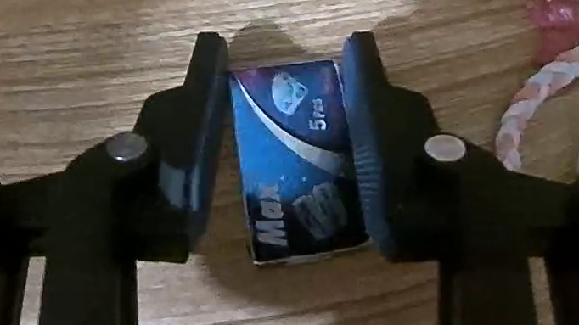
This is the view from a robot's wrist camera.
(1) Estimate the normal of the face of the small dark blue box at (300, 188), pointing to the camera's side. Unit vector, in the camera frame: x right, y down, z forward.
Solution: (0.06, -0.09, -0.99)
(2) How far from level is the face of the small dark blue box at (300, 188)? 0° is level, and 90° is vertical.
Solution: 6 degrees
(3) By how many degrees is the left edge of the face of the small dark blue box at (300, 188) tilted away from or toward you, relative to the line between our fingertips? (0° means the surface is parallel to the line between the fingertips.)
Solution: 2 degrees toward me
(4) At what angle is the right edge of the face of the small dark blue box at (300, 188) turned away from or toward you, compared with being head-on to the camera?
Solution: 5 degrees away from me
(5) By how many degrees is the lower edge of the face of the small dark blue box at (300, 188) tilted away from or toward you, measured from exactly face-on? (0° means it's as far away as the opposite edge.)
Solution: 3 degrees toward me
